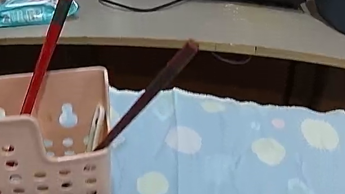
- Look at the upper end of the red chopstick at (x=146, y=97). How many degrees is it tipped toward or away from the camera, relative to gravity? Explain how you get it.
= Ends: upper (x=195, y=43); lower (x=96, y=151)
Axis, lower to upper (right, down, forward): x=0.58, y=-0.57, z=-0.58
Up: x=0.06, y=-0.82, z=-0.57
Result: toward the camera by 13 degrees
